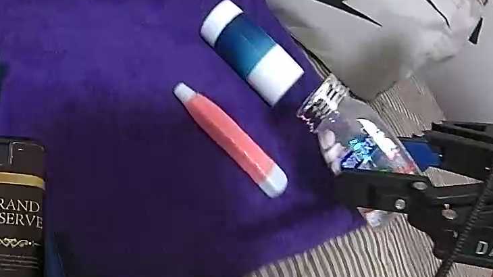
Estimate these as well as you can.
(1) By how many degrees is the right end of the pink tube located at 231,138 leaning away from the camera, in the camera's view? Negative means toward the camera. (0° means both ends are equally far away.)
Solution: 3
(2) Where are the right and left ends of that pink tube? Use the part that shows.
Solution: 283,192 and 177,87
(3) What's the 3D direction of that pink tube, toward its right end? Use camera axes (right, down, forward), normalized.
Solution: [0.73, 0.68, 0.07]
